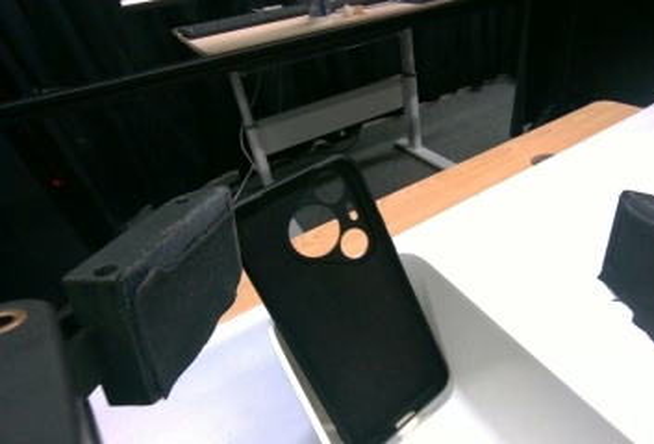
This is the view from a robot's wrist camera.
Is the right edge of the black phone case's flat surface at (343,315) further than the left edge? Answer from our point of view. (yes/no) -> Yes
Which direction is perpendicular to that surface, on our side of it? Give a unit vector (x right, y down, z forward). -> (0.30, 0.06, -0.95)
